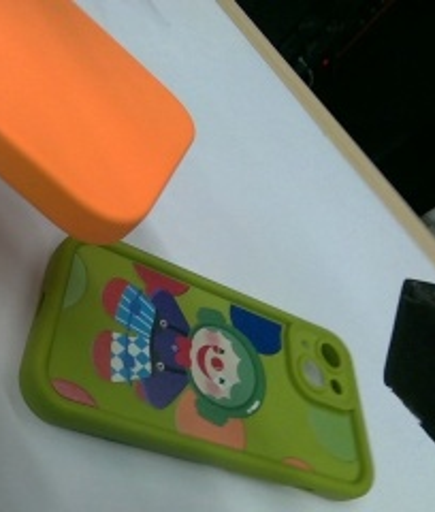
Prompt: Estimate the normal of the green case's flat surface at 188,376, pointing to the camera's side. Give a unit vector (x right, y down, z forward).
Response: x=0.60, y=-0.50, z=-0.62

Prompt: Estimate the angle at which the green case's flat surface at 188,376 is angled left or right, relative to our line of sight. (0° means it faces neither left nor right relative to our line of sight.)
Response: 37° right

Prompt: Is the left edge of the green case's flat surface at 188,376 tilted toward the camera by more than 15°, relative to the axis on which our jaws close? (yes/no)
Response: yes

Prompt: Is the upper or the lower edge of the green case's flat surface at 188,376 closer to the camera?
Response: lower

